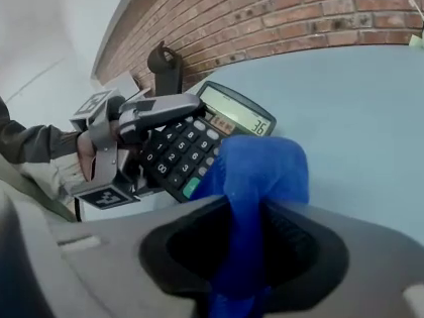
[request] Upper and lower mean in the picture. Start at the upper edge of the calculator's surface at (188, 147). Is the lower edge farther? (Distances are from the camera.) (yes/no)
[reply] No.
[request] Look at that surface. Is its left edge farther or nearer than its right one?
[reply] Farther.
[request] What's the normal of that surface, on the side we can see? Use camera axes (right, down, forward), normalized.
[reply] x=-0.11, y=-0.24, z=-0.96
